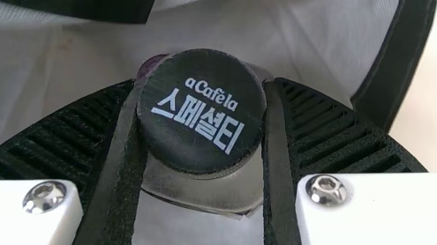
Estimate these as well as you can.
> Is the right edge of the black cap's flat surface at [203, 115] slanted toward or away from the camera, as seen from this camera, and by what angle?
5 degrees toward
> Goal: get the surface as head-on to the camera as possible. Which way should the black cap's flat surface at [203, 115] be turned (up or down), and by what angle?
turn it 7 degrees down
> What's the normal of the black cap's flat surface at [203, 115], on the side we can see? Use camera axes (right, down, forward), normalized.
[-0.05, -0.09, -0.99]
